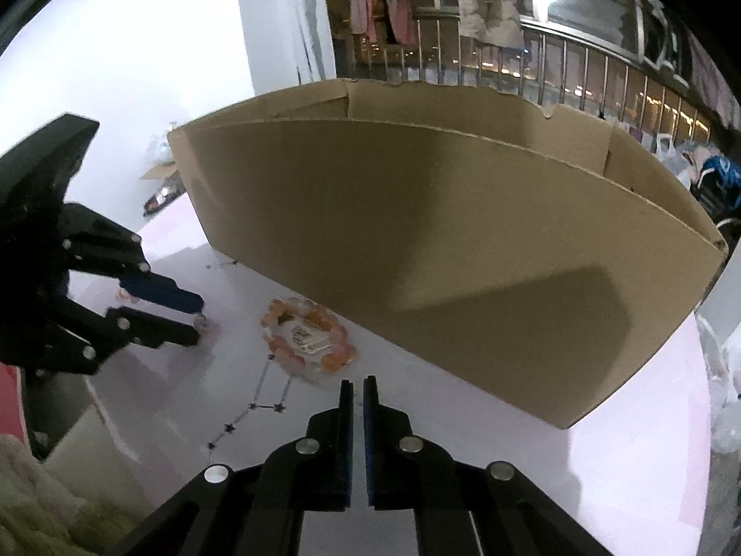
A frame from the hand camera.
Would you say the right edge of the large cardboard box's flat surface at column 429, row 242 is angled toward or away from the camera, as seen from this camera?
Toward the camera
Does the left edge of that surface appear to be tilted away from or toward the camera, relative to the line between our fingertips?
Away from the camera
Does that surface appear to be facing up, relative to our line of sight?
No
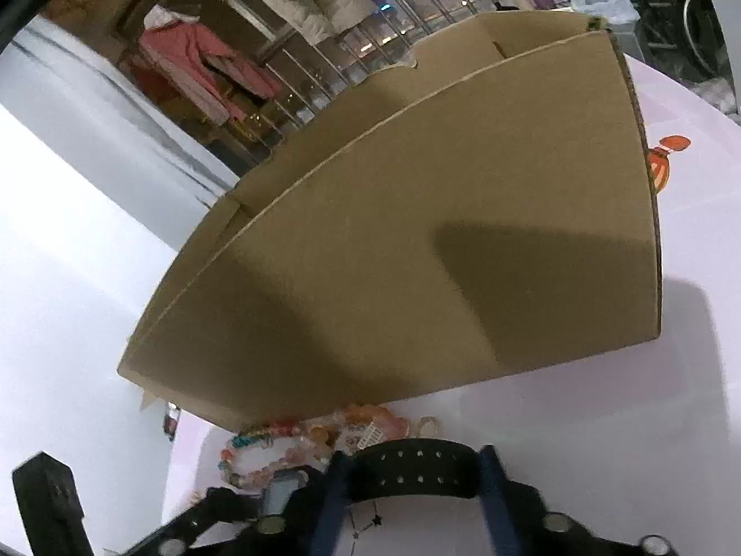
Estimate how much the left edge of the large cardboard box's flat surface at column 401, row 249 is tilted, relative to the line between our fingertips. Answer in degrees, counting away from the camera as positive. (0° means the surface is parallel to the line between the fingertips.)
4
